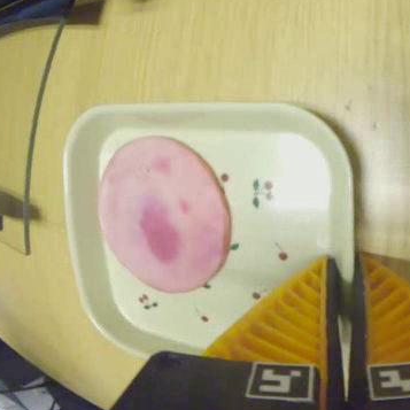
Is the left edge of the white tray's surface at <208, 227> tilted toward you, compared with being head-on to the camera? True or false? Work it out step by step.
Normal (right, down, forward): [-0.47, 0.18, -0.86]
Result: False.
